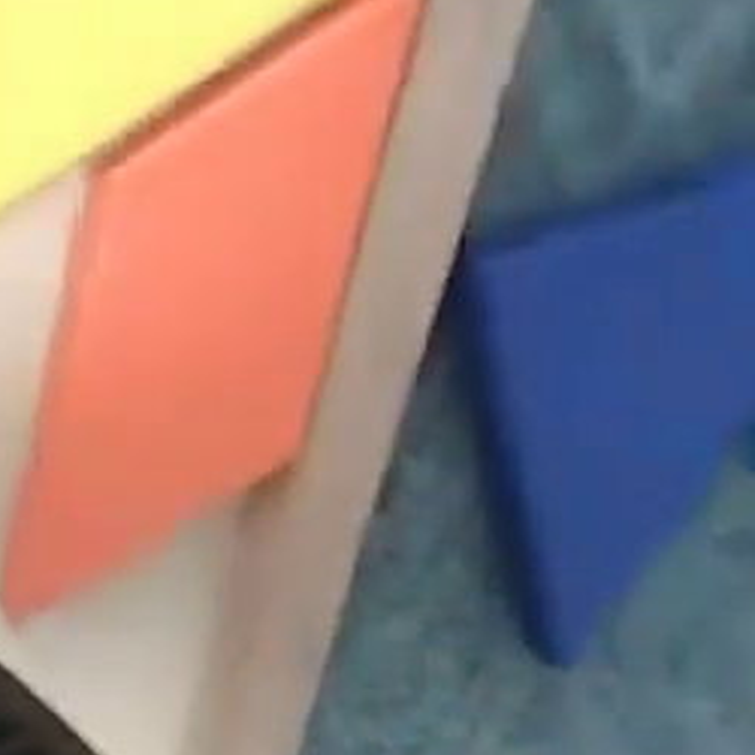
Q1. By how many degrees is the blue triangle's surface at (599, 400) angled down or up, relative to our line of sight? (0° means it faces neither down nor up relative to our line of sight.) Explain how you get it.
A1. Normal (right, down, forward): x=0.39, y=0.28, z=-0.88
Result: Down by 20°.

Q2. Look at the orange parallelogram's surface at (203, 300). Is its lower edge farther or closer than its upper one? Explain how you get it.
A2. Normal (right, down, forward): x=0.37, y=0.31, z=-0.87
Result: Farther.

